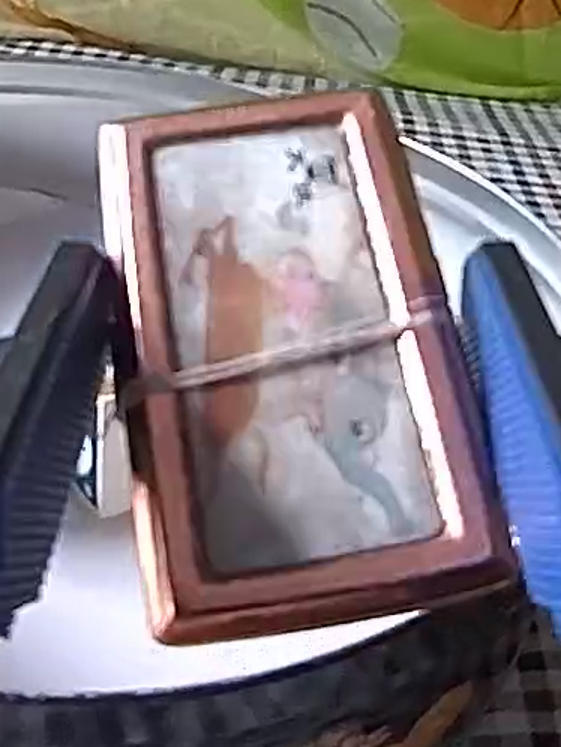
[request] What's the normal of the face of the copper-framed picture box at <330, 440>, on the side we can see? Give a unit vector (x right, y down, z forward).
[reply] [0.02, -0.27, -0.96]
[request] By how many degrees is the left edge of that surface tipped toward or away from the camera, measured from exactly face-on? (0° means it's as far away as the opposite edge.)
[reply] 4° toward
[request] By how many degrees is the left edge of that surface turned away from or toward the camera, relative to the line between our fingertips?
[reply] 1° toward
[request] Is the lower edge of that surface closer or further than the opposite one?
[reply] closer
